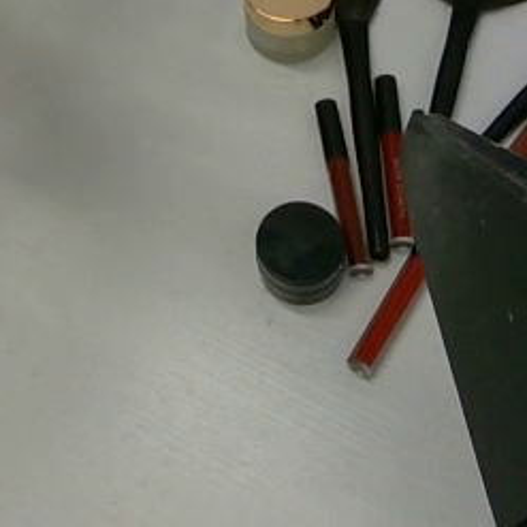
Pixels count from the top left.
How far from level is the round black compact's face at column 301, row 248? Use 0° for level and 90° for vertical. 2 degrees
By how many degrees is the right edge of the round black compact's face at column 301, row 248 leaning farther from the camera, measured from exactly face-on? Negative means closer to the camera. 0
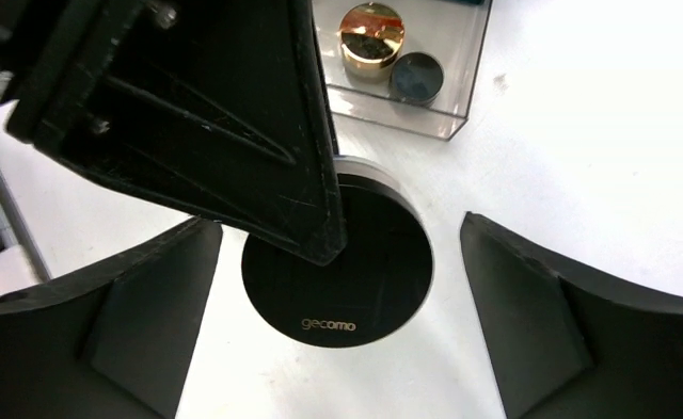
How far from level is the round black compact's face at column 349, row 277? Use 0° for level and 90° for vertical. 32 degrees
